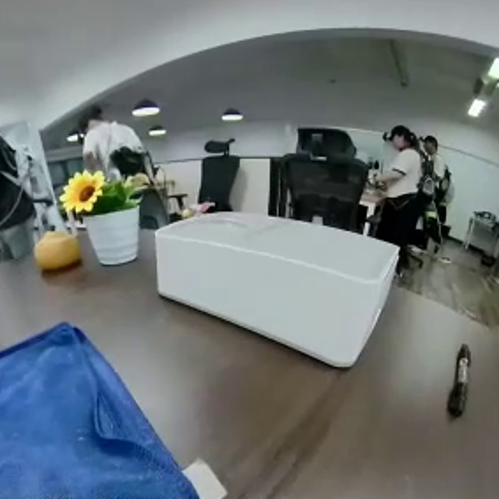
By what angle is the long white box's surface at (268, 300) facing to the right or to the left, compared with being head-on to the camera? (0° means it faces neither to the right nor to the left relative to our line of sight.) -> Left by 29°.
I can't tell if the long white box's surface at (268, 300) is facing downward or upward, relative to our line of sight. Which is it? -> Down.
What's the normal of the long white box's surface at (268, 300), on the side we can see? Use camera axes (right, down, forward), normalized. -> (-0.51, 0.15, -0.85)
